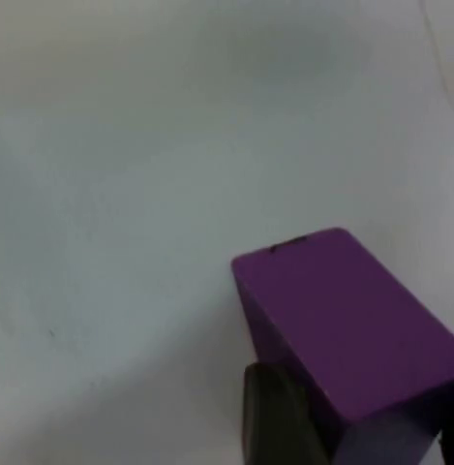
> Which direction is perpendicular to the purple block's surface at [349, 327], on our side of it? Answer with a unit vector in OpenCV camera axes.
[0.00, -0.75, -0.66]
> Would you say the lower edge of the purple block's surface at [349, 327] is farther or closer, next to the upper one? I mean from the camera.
closer
